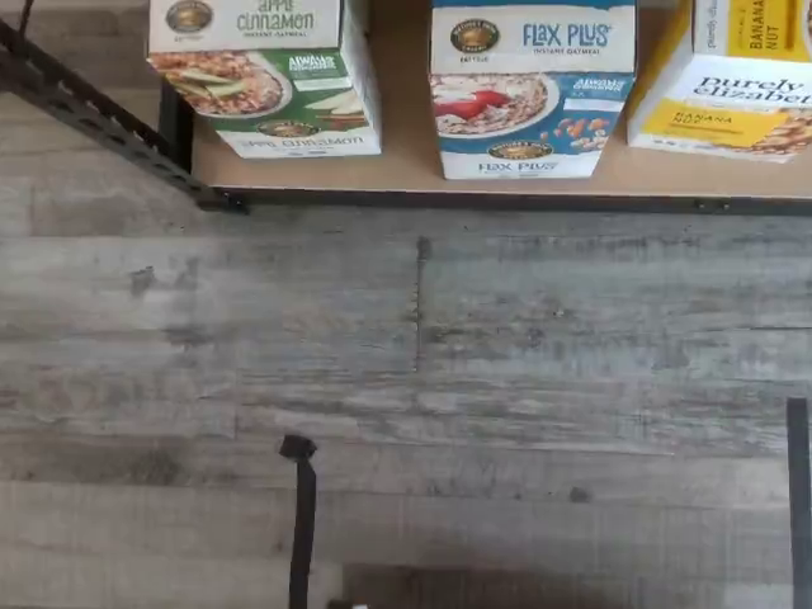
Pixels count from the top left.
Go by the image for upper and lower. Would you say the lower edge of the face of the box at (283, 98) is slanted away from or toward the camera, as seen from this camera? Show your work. Normal (right, down, forward): x=0.00, y=0.99, z=-0.14
Result: away
